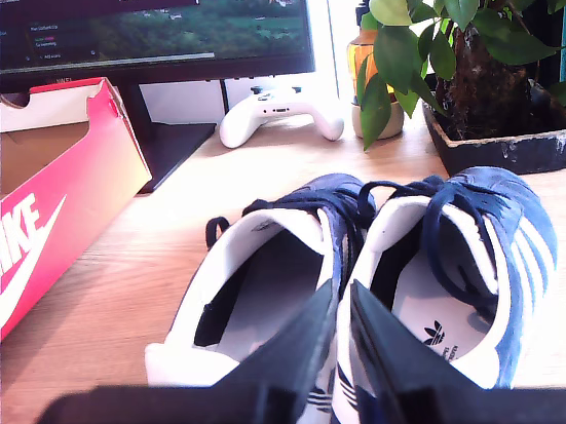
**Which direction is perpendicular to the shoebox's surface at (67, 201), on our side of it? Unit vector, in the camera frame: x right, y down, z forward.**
[0.97, 0.02, -0.23]

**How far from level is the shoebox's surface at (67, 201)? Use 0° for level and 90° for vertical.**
86°

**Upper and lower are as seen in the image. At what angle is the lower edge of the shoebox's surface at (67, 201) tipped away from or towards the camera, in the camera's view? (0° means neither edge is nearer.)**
away from the camera by 2°

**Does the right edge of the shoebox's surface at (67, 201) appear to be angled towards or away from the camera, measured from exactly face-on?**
away from the camera

